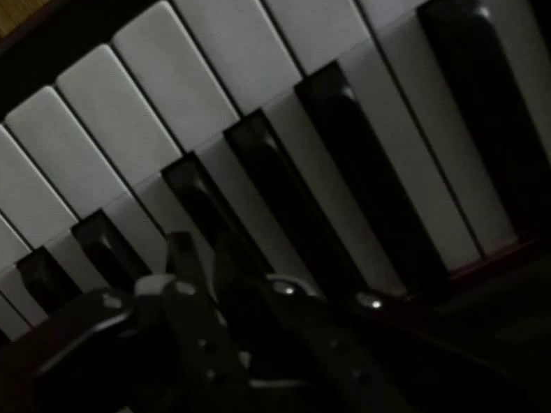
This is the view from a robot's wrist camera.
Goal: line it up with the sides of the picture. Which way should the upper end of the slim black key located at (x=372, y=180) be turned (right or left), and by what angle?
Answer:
Turn it right by 28 deg.
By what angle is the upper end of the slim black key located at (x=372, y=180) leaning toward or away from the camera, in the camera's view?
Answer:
Toward by 35 deg.
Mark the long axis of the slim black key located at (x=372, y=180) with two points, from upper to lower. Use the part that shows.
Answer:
(x=315, y=73) and (x=434, y=297)
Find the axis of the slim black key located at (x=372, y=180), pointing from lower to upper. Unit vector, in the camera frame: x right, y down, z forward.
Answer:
(-0.44, -0.73, -0.52)
